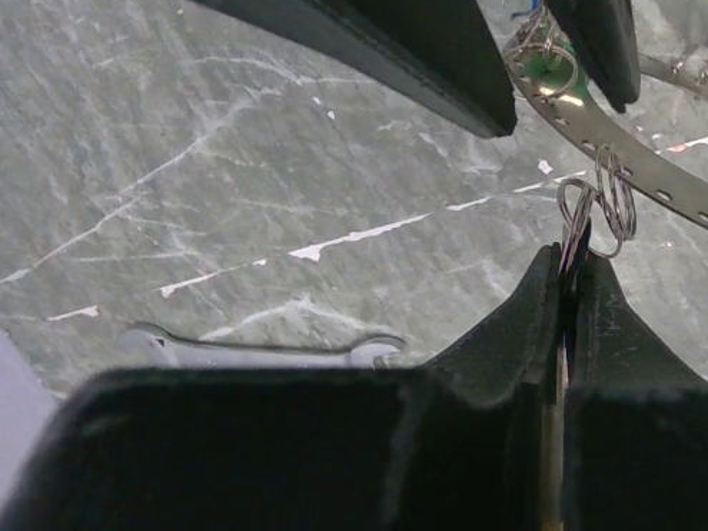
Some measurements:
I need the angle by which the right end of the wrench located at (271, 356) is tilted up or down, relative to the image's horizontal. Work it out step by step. Ends: right (402, 360); left (114, 351)
Result: Down by 2 degrees
